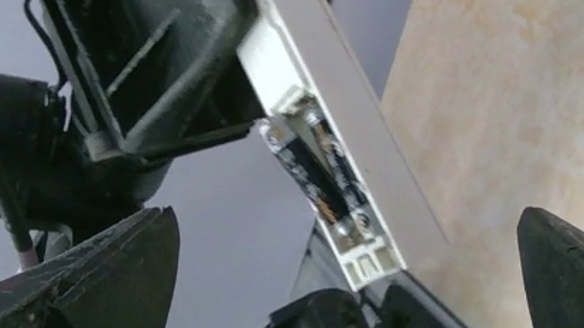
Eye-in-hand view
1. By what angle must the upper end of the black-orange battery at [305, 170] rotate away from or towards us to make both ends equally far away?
turn it 4 degrees towards us
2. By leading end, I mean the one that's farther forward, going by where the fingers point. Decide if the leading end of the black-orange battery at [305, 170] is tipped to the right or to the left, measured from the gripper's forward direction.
to the left
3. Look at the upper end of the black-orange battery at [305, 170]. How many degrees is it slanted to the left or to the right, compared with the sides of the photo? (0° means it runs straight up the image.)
36 degrees to the left
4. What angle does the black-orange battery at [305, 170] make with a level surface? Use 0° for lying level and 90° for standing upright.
40 degrees
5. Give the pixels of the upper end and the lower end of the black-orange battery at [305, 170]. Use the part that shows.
[267, 118] and [343, 222]
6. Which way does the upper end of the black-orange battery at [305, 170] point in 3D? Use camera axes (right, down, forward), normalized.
x=-0.58, y=-0.81, z=0.09
